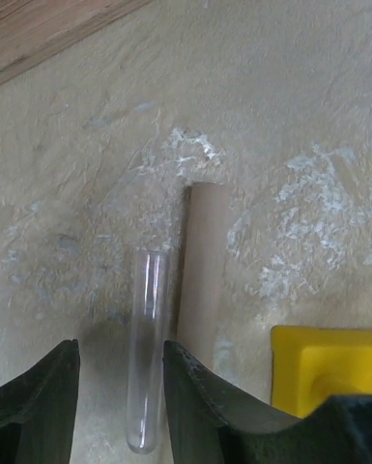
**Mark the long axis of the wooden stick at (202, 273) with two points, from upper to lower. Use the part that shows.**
(212, 183) and (192, 364)

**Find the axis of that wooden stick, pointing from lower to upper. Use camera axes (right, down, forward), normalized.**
[0.10, -0.99, -0.03]

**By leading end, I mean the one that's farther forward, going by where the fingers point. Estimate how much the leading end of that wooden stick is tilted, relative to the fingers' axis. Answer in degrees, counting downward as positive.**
-51

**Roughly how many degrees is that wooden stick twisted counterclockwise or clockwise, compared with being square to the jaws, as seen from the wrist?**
7 degrees clockwise

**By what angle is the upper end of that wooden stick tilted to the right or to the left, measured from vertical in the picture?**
6 degrees to the right

